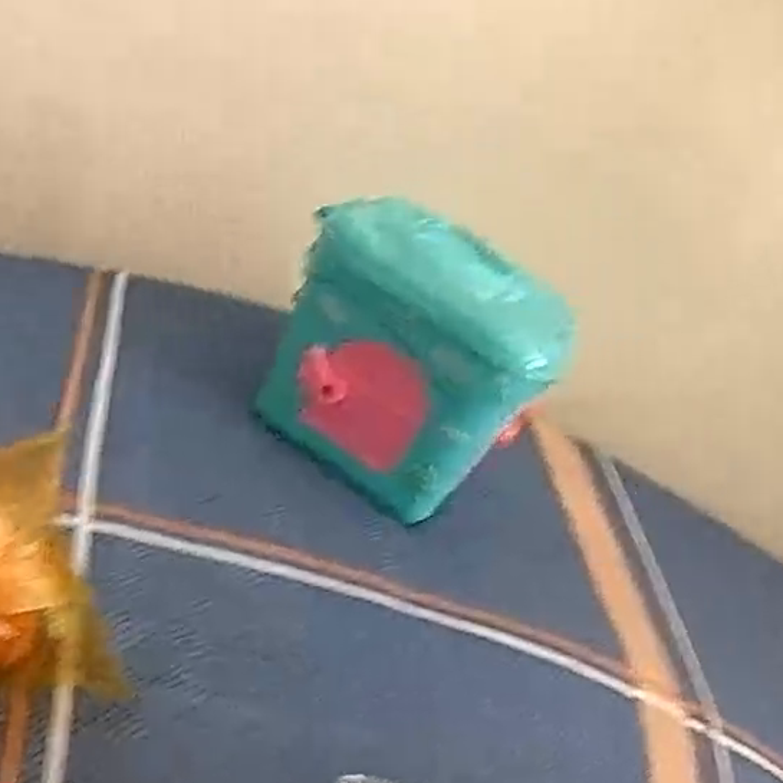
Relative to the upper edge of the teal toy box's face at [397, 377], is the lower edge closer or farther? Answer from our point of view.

Farther.

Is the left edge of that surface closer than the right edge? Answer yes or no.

No.

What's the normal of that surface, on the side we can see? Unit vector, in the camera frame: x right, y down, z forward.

[-0.36, 0.36, -0.86]

